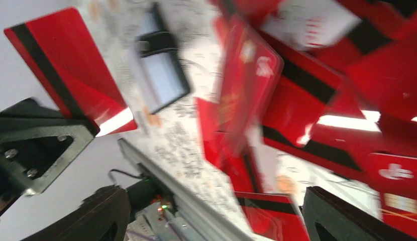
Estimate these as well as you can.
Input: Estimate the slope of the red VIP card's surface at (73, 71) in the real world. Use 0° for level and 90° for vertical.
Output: 46 degrees
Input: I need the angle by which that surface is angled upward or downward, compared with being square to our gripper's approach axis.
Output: 8 degrees downward
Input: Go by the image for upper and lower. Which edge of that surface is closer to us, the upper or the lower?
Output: The upper edge
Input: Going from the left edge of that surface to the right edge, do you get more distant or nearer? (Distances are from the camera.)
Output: Nearer
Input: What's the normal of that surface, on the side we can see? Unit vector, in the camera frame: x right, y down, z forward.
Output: (-0.11, 0.54, -0.84)
